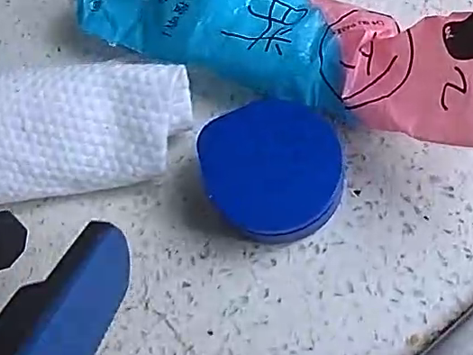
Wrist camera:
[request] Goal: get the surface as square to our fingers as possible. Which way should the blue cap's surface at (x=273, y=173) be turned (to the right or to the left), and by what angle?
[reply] 0 deg
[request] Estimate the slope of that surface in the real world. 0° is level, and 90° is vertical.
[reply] 2 deg
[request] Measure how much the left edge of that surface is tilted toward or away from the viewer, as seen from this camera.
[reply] 7 deg away from the viewer
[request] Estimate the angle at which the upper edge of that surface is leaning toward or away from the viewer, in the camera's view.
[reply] 19 deg away from the viewer
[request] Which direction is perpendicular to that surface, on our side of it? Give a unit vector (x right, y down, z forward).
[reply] (-0.17, -0.32, -0.93)
